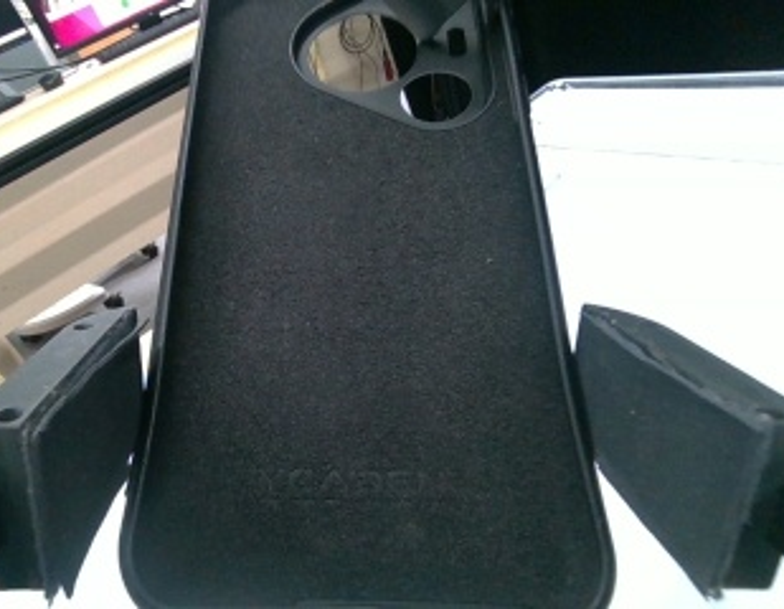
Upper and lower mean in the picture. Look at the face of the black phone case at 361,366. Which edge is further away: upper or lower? upper
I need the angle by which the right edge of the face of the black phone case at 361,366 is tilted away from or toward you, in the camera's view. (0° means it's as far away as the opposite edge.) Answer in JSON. {"direction": "away", "degrees": 3}
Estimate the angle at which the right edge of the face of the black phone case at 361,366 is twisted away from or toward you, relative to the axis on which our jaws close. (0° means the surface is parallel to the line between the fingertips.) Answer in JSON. {"direction": "toward", "degrees": 3}
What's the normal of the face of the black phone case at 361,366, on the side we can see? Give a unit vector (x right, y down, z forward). [0.10, -0.41, -0.91]
